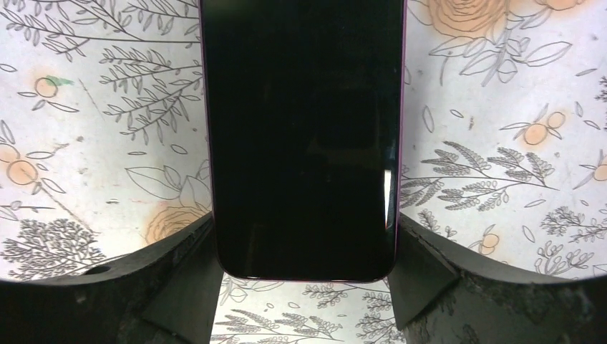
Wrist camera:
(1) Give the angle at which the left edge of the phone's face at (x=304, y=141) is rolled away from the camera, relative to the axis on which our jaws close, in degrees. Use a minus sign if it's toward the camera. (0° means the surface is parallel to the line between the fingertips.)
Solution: 1
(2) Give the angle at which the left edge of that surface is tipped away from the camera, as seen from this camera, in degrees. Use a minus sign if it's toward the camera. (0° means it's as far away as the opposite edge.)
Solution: 1
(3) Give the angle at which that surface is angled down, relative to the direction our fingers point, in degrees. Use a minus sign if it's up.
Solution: -37
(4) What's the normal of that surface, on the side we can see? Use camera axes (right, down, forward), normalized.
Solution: [-0.03, 0.22, -0.97]
